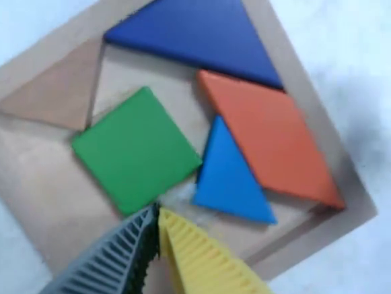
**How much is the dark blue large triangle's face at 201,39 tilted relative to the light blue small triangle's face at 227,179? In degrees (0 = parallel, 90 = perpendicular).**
3 degrees

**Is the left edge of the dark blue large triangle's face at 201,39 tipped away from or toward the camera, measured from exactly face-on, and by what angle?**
toward by 7 degrees

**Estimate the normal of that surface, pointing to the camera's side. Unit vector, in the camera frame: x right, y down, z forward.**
(0.10, 0.03, -0.99)

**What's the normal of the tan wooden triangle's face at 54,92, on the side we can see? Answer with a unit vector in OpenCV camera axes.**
(0.10, 0.14, -0.99)

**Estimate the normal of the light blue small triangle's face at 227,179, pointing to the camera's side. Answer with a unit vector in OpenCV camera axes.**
(0.13, 0.07, -0.99)

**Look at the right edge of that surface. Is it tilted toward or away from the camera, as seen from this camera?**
away

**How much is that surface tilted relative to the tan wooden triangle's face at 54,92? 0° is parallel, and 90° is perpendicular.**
4 degrees

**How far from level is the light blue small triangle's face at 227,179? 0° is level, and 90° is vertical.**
3 degrees

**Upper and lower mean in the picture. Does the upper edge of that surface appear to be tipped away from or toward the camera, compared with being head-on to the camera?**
toward

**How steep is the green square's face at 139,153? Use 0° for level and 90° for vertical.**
3 degrees

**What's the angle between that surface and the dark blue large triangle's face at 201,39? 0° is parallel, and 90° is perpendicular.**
3 degrees

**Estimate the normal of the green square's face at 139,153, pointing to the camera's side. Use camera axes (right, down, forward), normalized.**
(0.06, 0.06, -1.00)

